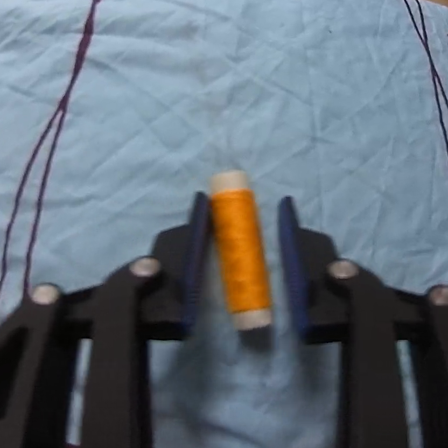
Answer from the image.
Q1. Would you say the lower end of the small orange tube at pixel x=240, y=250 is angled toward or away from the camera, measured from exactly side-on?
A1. Toward.

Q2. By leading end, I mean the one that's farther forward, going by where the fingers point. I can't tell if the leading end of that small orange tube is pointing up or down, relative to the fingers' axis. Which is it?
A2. Up.

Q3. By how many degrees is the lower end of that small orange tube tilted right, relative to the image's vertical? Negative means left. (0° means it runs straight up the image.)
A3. 9

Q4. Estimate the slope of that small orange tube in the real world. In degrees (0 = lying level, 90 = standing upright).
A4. 5 degrees.

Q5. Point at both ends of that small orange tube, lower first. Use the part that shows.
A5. x=253, y=328 and x=228, y=171

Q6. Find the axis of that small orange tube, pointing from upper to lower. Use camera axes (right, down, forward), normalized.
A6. (0.14, 0.96, -0.24)

